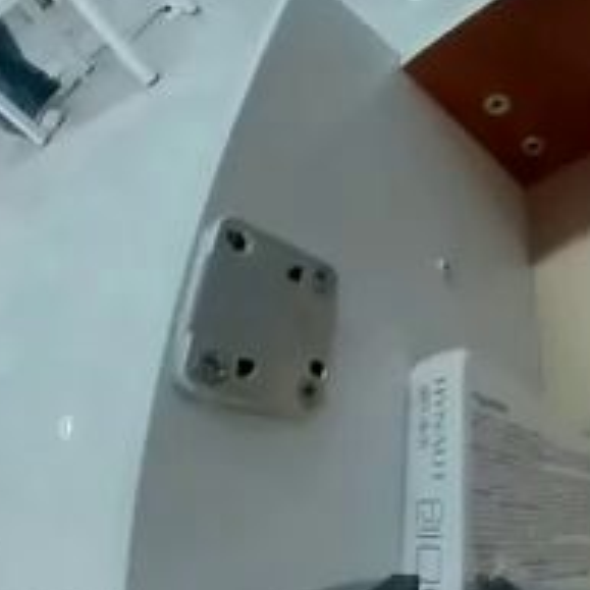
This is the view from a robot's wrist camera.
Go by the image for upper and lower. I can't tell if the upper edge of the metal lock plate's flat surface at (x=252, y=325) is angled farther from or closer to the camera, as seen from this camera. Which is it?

Farther

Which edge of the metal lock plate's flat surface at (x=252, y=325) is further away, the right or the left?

Right

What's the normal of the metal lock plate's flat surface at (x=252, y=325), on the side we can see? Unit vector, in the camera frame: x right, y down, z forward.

(0.56, -0.28, -0.78)

